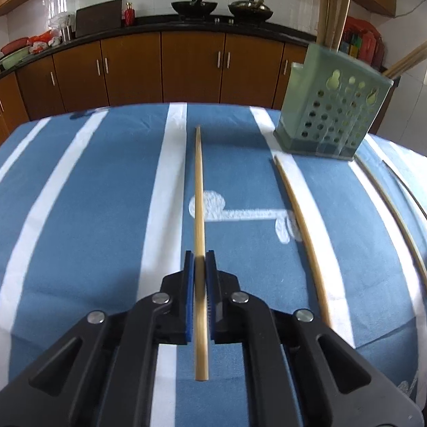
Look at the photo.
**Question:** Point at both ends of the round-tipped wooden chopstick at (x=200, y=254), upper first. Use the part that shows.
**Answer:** (x=198, y=125) and (x=202, y=380)

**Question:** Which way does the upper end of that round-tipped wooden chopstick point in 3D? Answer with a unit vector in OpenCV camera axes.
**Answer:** x=-0.06, y=-0.72, z=0.69

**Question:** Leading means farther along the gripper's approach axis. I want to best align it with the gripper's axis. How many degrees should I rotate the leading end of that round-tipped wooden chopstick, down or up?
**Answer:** Turn it down by 29°

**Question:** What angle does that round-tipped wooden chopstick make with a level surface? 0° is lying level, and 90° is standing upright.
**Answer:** 7°

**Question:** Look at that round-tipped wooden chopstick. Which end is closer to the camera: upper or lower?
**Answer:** The lower end

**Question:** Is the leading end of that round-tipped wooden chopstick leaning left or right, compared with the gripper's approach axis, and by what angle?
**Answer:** 0°

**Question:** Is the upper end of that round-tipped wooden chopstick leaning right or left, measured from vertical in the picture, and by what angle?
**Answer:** Left by 1°

